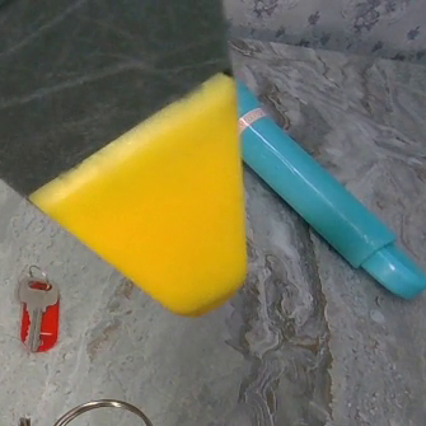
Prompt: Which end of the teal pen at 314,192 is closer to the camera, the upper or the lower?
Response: the lower end

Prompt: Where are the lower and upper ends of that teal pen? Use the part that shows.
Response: 416,295 and 221,98

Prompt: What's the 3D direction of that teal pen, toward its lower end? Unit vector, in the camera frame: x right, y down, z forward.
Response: [0.61, 0.73, -0.31]

